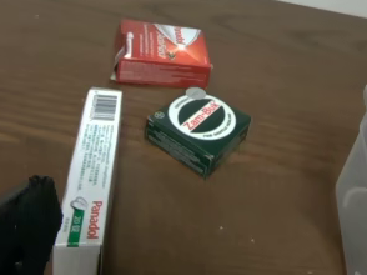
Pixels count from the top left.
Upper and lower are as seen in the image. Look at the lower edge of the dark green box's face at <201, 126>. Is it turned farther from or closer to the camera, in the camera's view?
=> closer
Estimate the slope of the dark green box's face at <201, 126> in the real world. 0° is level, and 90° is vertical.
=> 3 degrees
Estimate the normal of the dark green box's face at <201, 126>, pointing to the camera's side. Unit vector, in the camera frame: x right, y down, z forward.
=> [0.13, -0.66, -0.74]
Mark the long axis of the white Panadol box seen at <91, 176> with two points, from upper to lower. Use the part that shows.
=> <106, 89> and <75, 274>
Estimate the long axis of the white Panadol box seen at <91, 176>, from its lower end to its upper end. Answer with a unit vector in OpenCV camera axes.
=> [-0.06, -0.70, 0.71]
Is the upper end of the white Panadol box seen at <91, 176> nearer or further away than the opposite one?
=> further away
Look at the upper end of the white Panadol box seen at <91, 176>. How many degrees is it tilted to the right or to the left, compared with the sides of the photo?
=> right by 10 degrees
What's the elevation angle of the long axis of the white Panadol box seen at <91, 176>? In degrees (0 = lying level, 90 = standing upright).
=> 1 degree
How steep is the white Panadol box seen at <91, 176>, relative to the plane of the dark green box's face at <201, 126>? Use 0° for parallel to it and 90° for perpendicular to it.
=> 4 degrees
